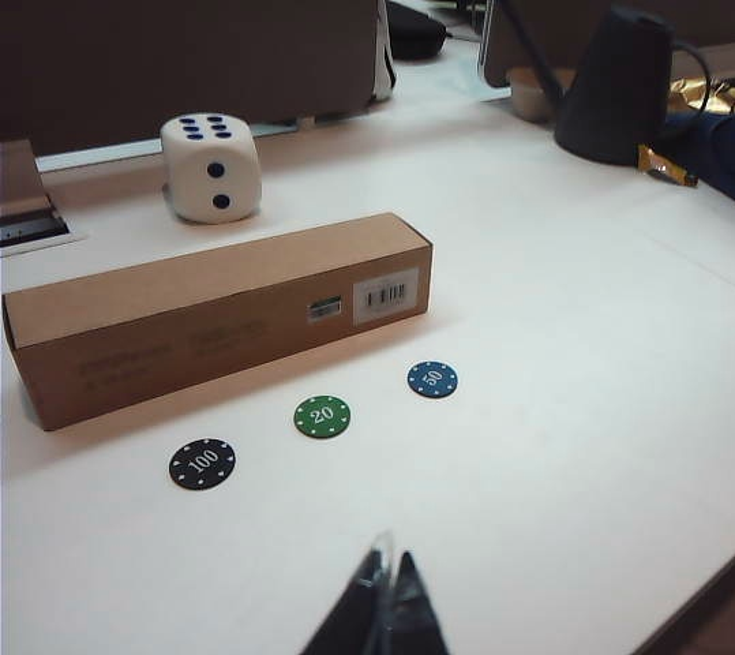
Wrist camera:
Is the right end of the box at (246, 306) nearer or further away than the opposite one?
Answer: Further away.
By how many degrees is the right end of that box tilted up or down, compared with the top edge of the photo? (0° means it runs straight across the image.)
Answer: Up by 16 degrees.
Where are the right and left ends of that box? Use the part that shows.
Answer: (434, 254) and (18, 370)
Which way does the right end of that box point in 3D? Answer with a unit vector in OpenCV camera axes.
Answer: [0.87, -0.29, 0.39]
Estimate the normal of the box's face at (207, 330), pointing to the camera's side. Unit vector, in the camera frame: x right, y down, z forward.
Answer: [0.48, 0.52, -0.71]
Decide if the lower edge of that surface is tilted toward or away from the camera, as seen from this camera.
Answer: Away from the camera.
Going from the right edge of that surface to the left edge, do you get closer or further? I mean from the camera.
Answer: Closer.
